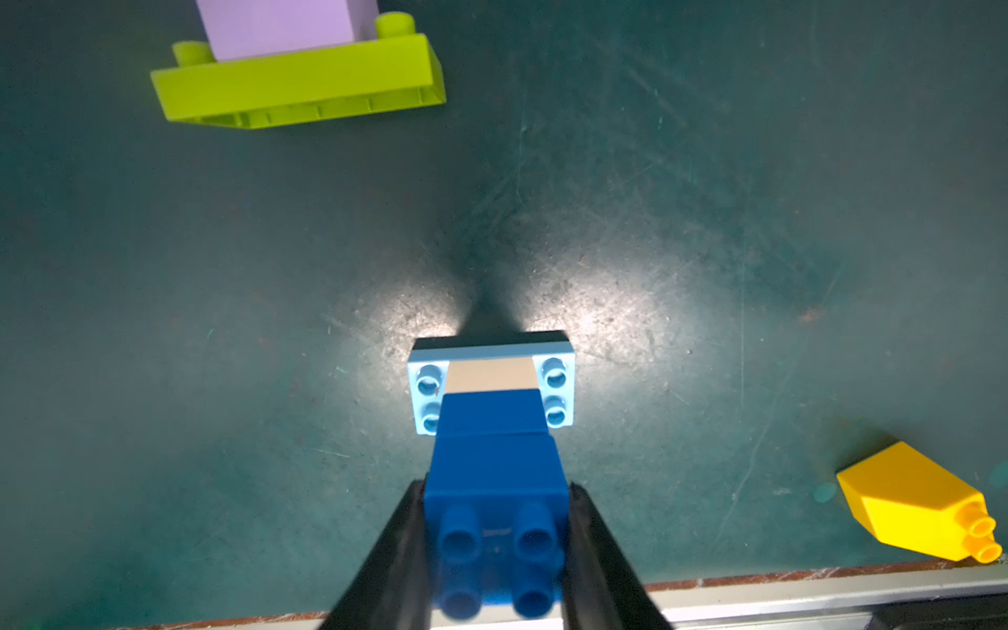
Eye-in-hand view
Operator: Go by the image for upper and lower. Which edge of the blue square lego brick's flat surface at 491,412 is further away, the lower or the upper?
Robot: The upper edge
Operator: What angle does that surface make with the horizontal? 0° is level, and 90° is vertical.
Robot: 89°
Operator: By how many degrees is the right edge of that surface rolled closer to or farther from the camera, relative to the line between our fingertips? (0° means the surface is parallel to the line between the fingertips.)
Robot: Closer to the camera by 1°
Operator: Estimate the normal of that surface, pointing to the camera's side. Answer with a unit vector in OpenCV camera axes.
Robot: x=-0.01, y=-0.93, z=-0.38
